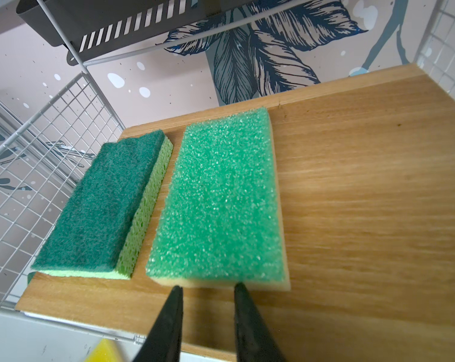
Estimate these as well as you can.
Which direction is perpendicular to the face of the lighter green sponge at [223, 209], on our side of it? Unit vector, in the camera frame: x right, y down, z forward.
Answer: [-0.24, -0.60, -0.76]
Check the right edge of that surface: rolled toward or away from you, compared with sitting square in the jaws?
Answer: Toward
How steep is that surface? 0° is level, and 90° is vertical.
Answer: 2 degrees
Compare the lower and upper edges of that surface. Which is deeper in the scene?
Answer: Upper
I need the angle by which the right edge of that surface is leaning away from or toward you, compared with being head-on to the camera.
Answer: 17 degrees toward
